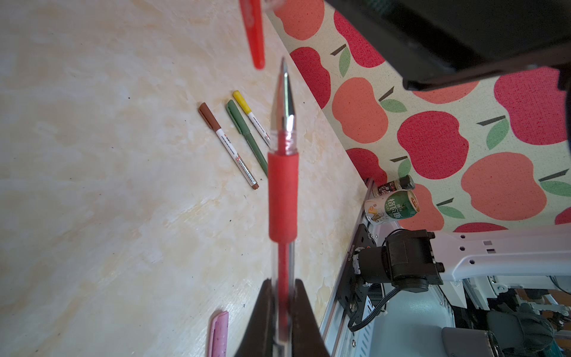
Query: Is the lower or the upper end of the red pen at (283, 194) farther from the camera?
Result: Lower
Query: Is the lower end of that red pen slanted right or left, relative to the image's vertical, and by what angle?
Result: 0 degrees
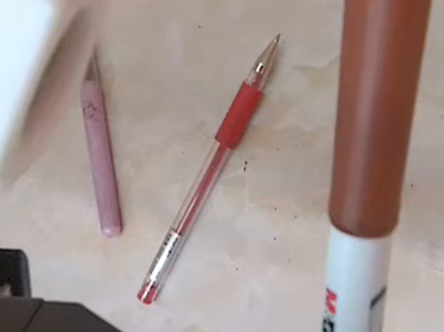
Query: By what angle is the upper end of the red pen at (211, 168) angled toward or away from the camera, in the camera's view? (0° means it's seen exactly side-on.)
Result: Toward by 13 degrees
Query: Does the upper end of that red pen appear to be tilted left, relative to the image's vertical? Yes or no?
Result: No
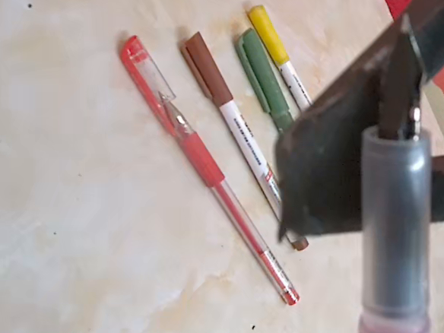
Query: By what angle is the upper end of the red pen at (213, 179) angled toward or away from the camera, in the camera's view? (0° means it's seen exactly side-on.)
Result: Toward by 12 degrees
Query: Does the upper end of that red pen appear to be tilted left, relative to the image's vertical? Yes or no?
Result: Yes
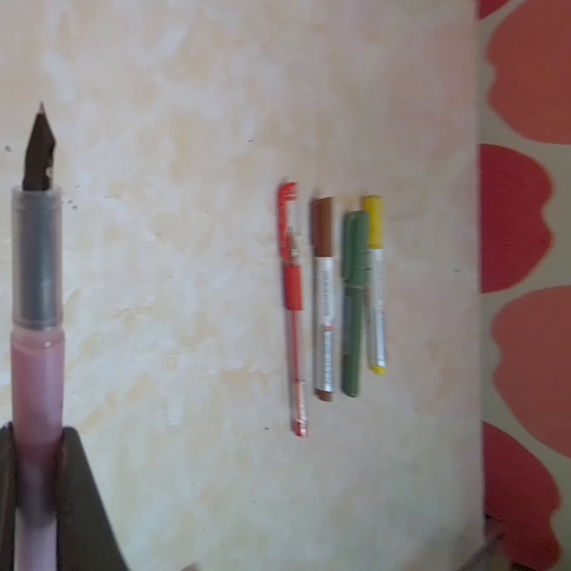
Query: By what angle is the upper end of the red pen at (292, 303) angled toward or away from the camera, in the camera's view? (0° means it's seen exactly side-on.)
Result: Toward by 16 degrees
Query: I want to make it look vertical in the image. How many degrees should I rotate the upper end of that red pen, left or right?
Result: Turn it right by 3 degrees
